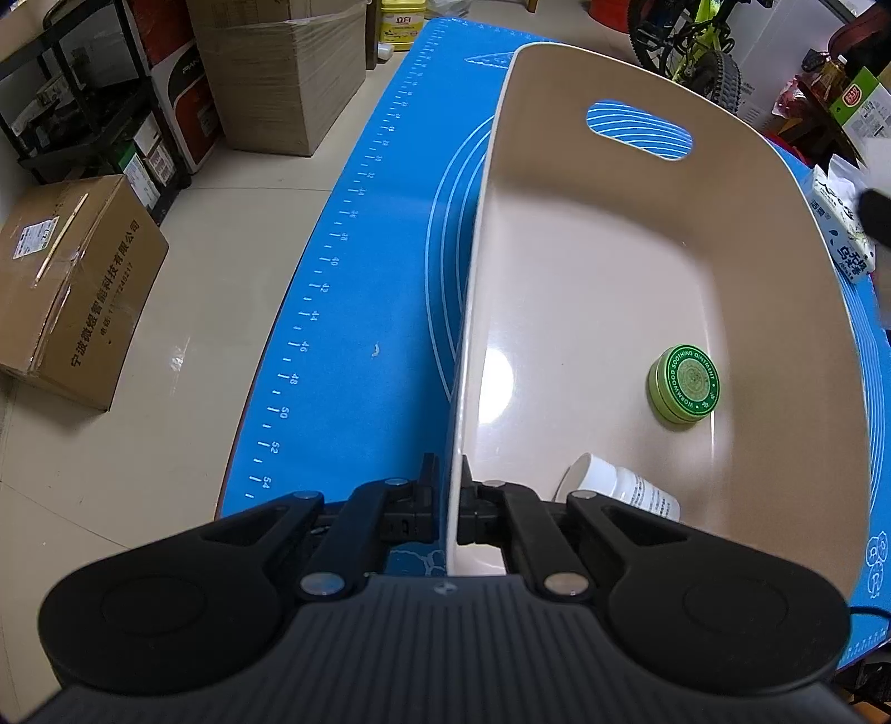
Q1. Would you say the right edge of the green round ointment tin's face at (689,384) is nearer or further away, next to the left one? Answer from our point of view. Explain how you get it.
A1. Normal (right, down, forward): [0.08, -0.34, -0.94]
Result: further away

